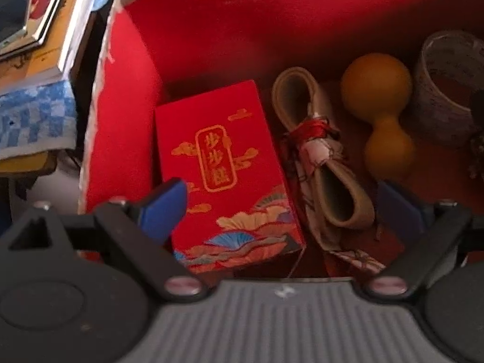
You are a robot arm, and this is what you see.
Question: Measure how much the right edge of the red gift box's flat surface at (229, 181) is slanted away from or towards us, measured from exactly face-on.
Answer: 10 degrees towards

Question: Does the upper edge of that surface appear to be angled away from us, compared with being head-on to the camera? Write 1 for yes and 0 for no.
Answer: 1

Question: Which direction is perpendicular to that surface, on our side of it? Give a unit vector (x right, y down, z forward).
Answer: x=-0.13, y=-0.31, z=-0.94

